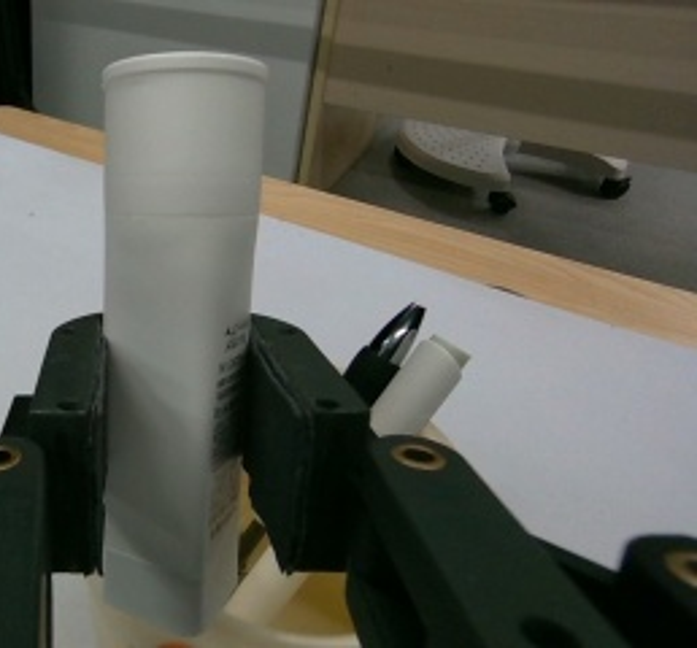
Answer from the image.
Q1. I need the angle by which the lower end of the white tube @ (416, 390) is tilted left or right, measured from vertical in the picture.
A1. 39° left.

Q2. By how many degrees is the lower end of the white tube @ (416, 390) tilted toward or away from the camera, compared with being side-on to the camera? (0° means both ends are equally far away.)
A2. 2° away from the camera.

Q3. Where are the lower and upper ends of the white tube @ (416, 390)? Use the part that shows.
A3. (380, 435) and (453, 344)

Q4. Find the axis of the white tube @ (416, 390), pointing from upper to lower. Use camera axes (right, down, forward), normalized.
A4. [-0.58, 0.82, 0.01]

